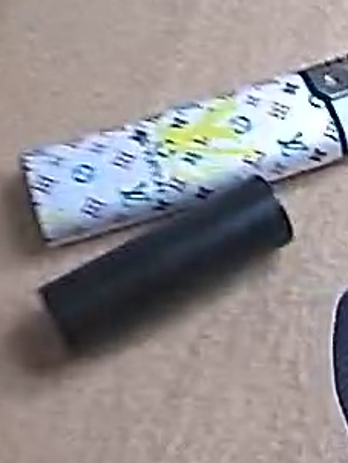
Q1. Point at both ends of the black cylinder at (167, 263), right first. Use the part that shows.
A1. (278, 199) and (55, 325)

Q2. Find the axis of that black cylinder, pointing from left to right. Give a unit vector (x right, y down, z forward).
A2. (0.86, -0.49, 0.17)

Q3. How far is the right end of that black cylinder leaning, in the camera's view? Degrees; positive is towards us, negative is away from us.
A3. -9

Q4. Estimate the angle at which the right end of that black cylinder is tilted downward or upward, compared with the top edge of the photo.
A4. upward by 30°

